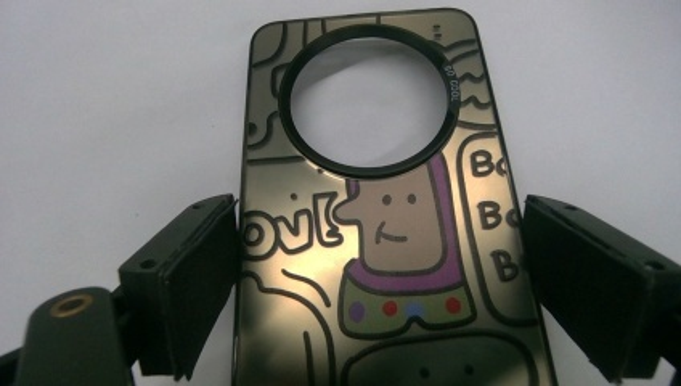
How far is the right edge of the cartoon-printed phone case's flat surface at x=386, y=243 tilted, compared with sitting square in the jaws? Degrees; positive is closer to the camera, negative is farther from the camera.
3
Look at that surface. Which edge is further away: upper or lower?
The upper edge.
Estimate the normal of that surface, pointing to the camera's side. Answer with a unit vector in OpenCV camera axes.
x=-0.06, y=-0.33, z=-0.94
